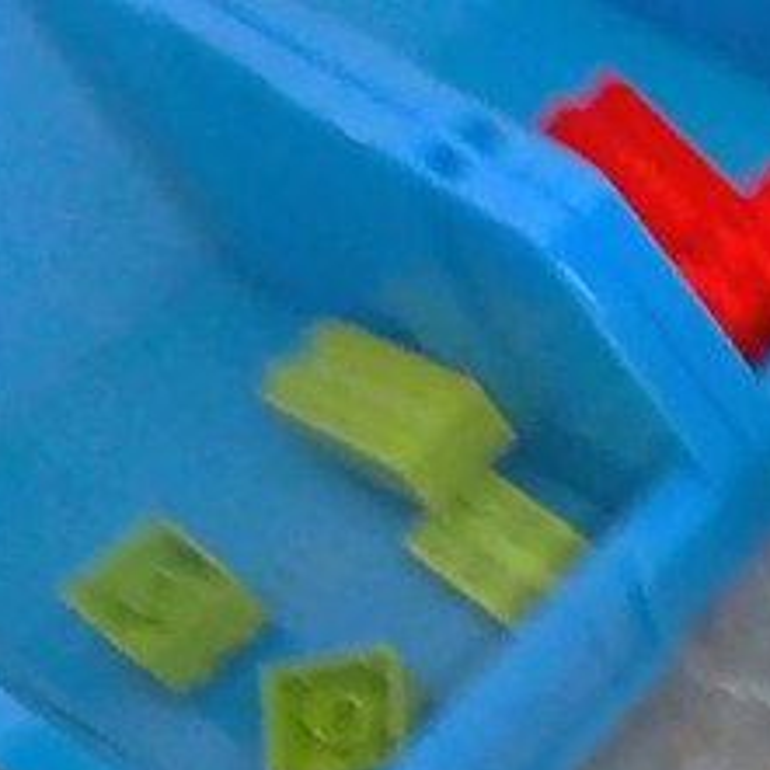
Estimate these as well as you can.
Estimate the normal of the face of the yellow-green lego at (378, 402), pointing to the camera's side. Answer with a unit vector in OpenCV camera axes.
(-0.50, -0.63, -0.59)
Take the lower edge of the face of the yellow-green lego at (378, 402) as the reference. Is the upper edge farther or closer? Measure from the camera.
Farther.
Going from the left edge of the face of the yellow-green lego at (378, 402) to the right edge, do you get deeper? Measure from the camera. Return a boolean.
False
